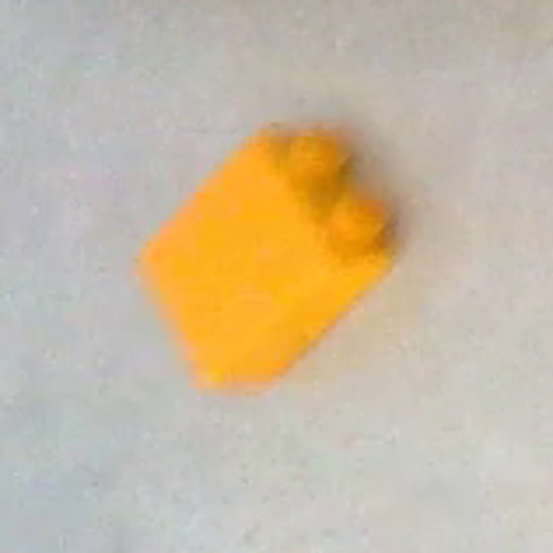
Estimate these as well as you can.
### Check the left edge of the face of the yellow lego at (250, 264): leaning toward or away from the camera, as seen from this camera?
Away

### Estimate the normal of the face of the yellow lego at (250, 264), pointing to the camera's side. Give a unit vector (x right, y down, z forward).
(-0.74, -0.03, -0.67)

